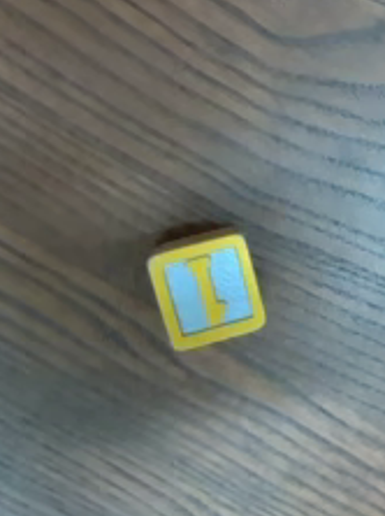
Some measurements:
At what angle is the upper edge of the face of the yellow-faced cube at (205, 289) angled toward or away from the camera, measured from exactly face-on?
Toward the camera by 9°.
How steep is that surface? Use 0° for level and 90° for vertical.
0°.
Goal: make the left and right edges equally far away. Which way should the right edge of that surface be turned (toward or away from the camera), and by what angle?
0°.
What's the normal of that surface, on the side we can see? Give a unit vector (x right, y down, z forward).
(-0.02, 0.12, -0.99)
